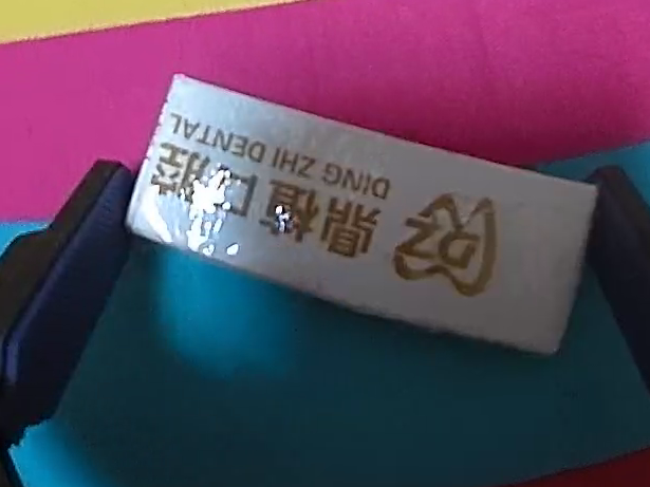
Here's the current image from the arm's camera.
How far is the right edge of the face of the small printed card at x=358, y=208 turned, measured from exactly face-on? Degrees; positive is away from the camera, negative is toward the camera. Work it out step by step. Normal (right, down, forward): (-0.10, -0.01, -0.99)
Result: -3
